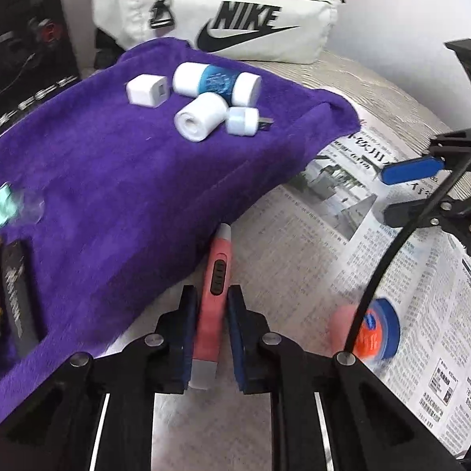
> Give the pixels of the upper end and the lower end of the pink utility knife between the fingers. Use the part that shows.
[223, 223] and [201, 389]
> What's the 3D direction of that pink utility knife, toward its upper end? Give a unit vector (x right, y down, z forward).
x=0.08, y=-0.88, z=0.47
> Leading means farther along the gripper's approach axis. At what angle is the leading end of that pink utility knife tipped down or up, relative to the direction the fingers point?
46 degrees up
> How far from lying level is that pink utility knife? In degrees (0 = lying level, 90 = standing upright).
0 degrees
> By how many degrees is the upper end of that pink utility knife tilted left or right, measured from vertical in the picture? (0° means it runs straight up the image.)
8 degrees right
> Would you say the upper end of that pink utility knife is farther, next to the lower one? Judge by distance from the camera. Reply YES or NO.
YES
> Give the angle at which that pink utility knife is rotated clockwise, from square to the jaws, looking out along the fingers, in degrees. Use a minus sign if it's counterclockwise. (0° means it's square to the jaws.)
10
